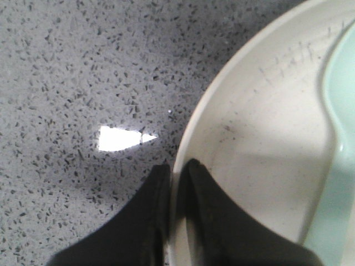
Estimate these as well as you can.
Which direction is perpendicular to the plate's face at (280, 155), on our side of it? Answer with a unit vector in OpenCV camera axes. x=-0.02, y=0.20, z=-0.98
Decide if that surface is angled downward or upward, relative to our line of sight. down
